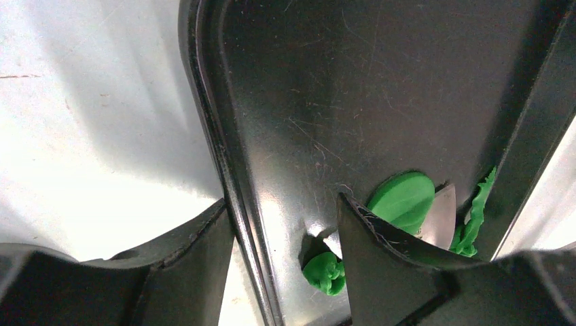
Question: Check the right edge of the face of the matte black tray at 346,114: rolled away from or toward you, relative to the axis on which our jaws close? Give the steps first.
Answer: Normal (right, down, forward): (0.41, 0.51, -0.75)
Line between the fingertips: (1.00, 0.00, 0.00)
Result: away from me

